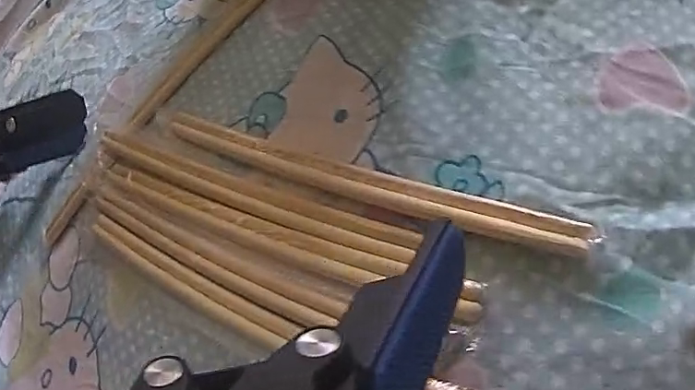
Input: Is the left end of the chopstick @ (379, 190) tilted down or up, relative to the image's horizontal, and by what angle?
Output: Up by 15°
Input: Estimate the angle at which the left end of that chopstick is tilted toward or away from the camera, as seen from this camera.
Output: Away from the camera by 42°
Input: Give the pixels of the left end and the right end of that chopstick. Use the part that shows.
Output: (171, 125) and (595, 240)
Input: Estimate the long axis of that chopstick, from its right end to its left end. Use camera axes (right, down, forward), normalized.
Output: x=-0.75, y=-0.21, z=0.62
